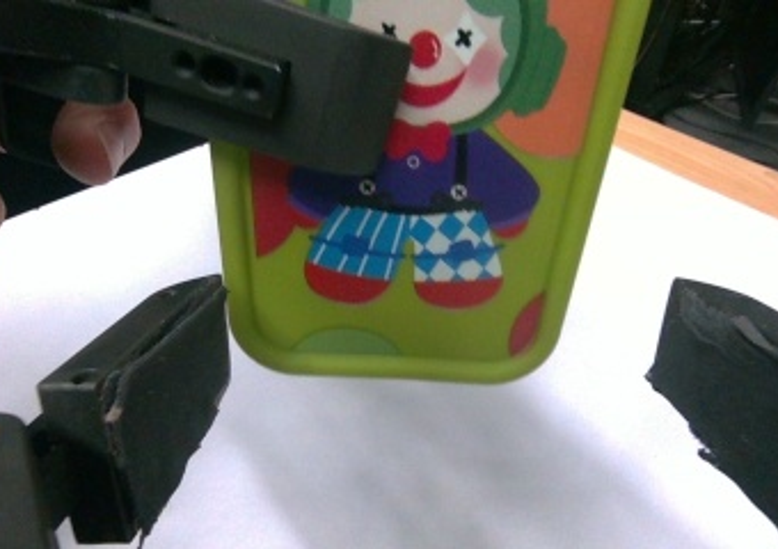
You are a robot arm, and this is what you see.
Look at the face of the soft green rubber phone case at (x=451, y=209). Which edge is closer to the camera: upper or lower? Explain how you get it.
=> Normal (right, down, forward): x=-0.03, y=0.46, z=-0.89
Result: Upper.
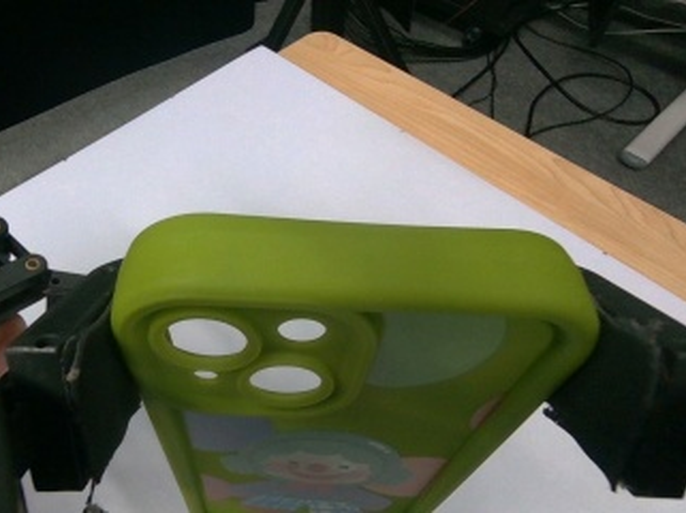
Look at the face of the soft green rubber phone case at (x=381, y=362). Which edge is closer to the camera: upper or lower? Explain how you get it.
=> Normal (right, down, forward): x=0.06, y=0.71, z=-0.70
Result: Upper.
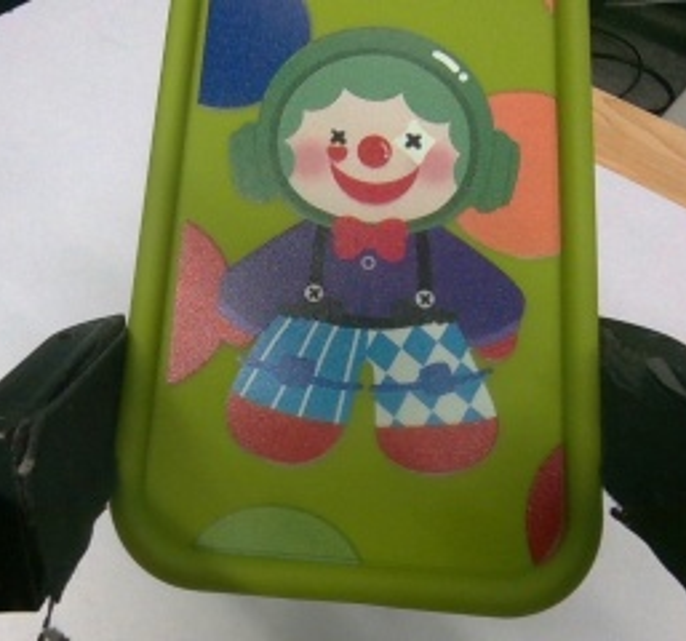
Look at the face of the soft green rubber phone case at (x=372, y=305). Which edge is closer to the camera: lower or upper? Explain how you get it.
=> Normal (right, down, forward): x=0.03, y=-0.15, z=-0.99
Result: Lower.
